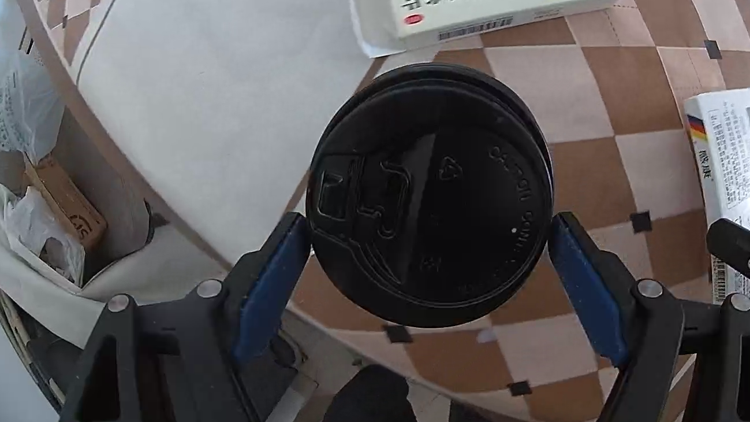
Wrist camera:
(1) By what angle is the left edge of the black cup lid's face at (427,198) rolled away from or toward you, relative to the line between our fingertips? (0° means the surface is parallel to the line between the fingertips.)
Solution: 0°
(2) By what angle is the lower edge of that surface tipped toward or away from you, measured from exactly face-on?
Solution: 16° away from me
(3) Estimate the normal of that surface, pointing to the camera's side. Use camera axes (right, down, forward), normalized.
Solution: [-0.14, 0.31, -0.94]
